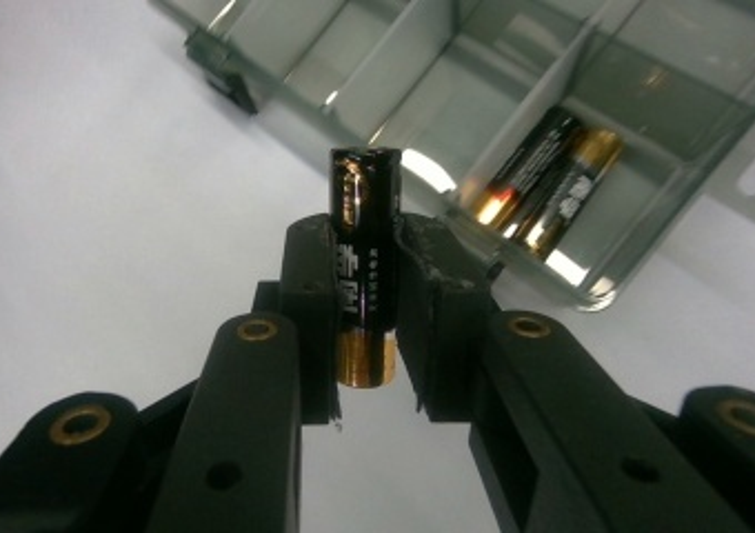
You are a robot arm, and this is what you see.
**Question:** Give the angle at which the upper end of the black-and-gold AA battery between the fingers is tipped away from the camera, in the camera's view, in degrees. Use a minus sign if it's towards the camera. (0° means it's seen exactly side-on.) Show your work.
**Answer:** Ends: upper (366,148); lower (369,387)
Axis, lower to upper (right, down, forward): (-0.01, -0.94, -0.34)
Result: -21

